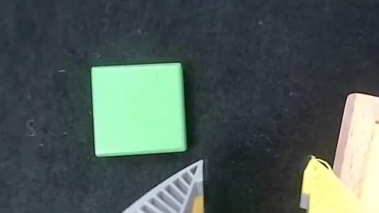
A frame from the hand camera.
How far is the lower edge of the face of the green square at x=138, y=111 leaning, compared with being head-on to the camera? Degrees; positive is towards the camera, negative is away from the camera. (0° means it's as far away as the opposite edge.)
3
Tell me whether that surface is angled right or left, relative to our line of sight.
Left.
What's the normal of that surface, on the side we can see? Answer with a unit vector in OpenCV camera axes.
[-0.08, -0.06, -1.00]
